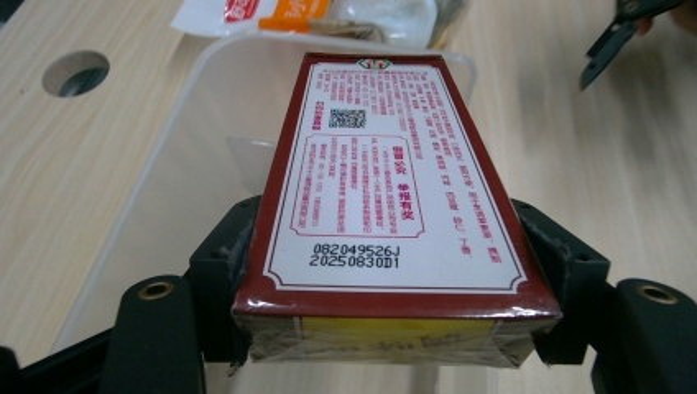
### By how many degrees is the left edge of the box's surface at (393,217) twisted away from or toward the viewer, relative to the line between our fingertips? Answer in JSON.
{"direction": "toward", "degrees": 1}

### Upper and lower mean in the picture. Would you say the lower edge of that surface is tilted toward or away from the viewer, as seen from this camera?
toward

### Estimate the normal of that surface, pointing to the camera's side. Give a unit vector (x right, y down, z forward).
[0.01, -0.69, -0.73]

